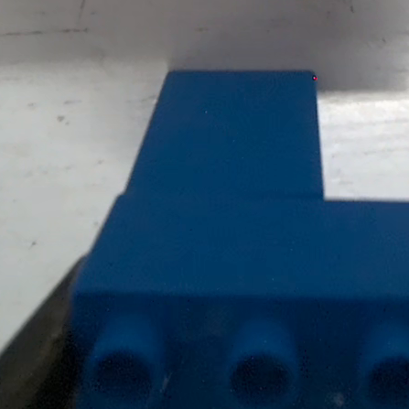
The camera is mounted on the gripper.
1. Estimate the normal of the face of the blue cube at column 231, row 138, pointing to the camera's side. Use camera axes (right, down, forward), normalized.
(-0.03, -0.80, -0.60)
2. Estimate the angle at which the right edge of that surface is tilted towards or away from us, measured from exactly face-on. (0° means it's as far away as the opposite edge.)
1 deg towards us.
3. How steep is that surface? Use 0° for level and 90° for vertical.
89 deg.
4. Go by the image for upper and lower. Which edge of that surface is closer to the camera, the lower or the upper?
The lower edge.
